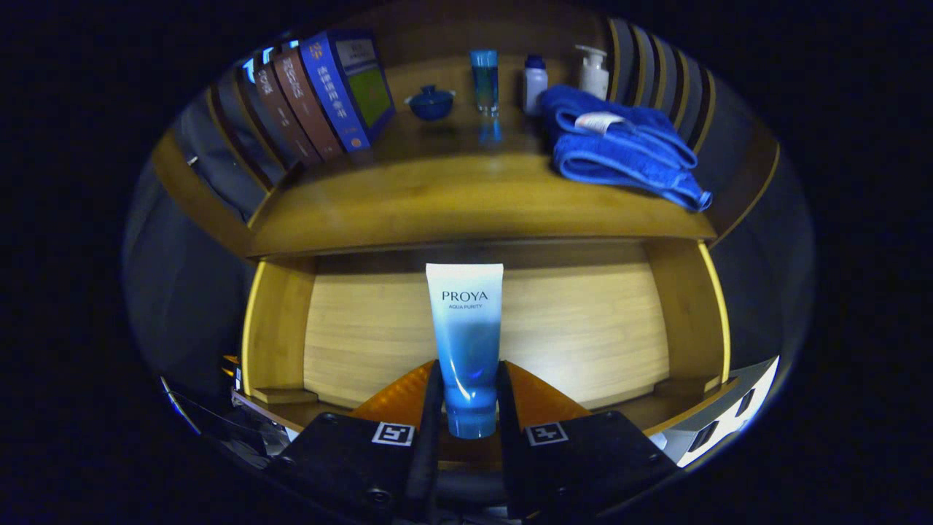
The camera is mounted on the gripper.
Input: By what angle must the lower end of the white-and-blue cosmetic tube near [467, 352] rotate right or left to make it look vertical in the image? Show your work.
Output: Ends: lower [471, 439]; upper [465, 262]
Result: Turn it 2° left
